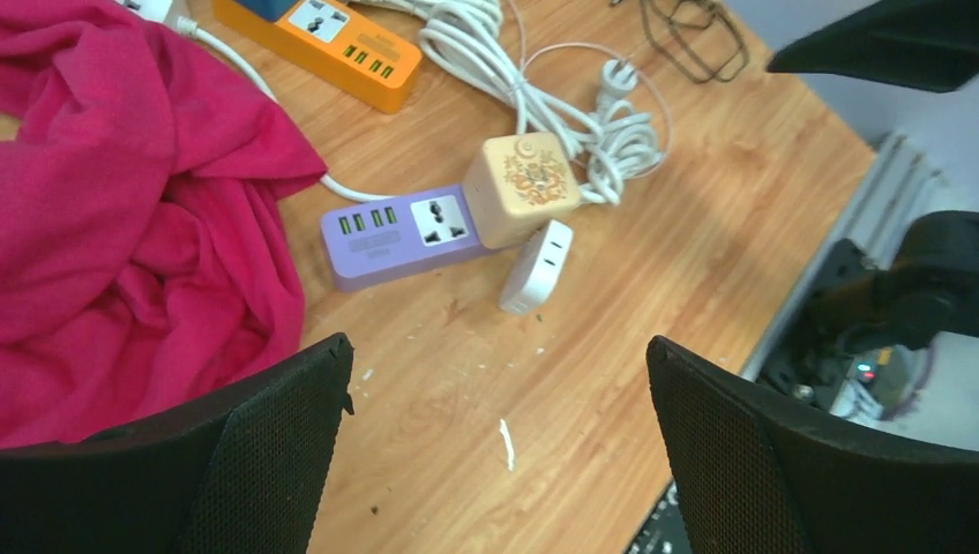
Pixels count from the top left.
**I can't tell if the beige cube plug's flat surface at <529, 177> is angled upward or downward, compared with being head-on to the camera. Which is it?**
Up.

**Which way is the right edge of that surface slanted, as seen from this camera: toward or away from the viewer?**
Away.

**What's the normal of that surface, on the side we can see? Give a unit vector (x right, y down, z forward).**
(0.28, -0.32, -0.90)

